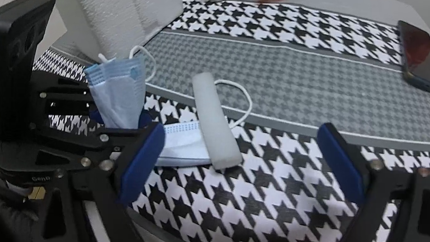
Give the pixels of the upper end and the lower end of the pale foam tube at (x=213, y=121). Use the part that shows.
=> (x=200, y=73) and (x=228, y=167)
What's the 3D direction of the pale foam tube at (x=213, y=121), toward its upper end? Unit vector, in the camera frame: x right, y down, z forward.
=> x=-0.23, y=-0.78, z=0.59
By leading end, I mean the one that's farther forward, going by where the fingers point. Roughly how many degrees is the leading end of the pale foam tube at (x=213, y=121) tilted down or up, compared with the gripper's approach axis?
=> up by 24 deg
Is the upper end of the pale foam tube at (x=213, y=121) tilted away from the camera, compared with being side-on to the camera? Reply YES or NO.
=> YES
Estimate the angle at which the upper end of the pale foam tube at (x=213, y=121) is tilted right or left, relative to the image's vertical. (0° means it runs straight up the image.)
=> left by 17 deg
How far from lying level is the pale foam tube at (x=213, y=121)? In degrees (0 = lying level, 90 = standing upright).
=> 3 deg
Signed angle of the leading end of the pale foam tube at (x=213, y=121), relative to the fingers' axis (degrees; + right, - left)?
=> -20
